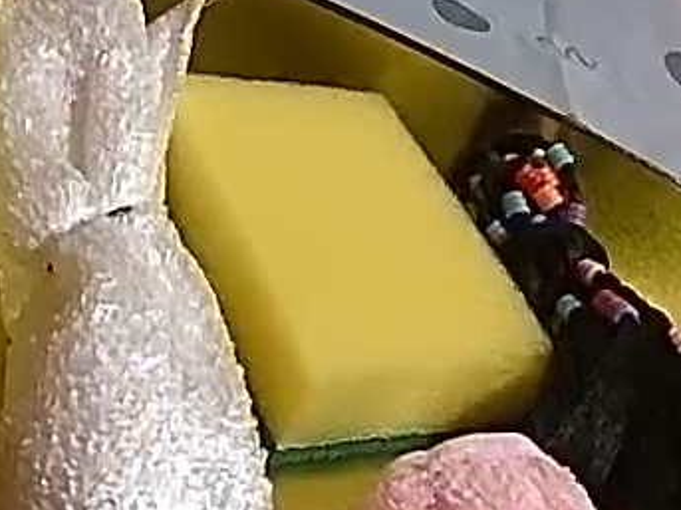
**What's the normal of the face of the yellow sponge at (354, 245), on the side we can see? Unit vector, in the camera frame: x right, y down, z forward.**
x=0.39, y=-0.69, z=-0.61

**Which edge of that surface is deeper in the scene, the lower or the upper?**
Upper

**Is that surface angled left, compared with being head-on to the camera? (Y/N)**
N

